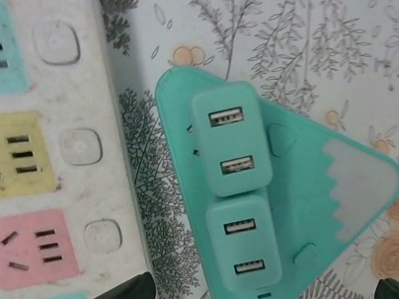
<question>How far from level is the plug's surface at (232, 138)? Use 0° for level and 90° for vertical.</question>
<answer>11°.</answer>
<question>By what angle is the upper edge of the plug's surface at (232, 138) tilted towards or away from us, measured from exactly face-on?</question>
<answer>Towards by 5°.</answer>
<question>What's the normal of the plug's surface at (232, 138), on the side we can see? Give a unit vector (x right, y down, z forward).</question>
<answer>[-0.01, 0.12, -0.99]</answer>
